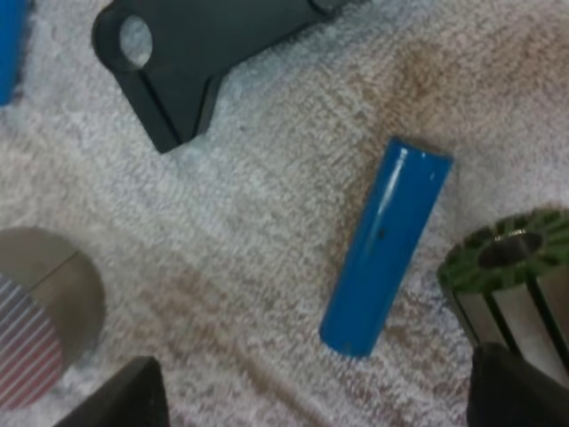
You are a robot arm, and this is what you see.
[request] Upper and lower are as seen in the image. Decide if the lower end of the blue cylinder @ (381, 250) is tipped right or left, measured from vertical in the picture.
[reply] Left.
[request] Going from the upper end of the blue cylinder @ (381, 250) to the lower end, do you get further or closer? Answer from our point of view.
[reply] Further.
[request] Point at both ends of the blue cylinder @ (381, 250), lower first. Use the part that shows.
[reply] (341, 353) and (421, 146)
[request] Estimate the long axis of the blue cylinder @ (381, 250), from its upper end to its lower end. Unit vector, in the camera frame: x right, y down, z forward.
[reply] x=-0.28, y=0.90, z=0.33
